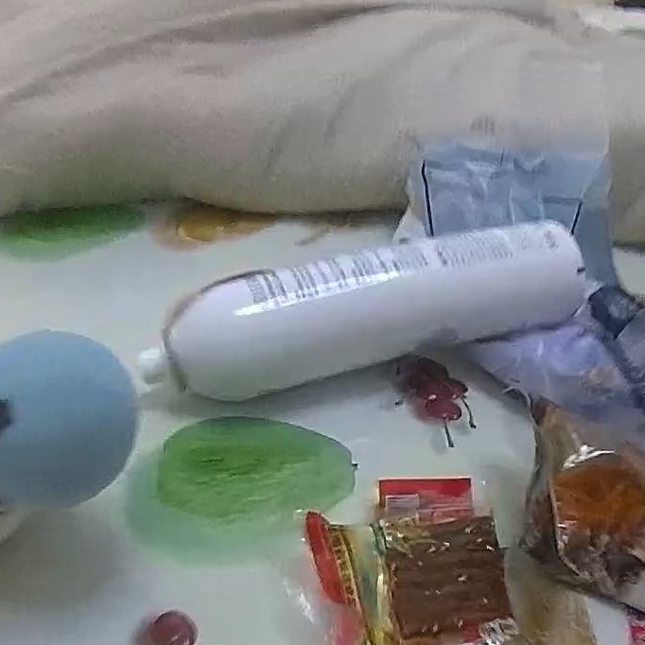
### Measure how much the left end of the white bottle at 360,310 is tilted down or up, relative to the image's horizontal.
Down by 14°

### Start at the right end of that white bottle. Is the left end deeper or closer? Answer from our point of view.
Closer

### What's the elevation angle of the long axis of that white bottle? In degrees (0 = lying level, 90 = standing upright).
9°

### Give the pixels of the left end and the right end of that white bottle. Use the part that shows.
142,374 and 582,264

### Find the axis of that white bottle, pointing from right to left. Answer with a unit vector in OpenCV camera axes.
(-0.95, 0.24, -0.21)

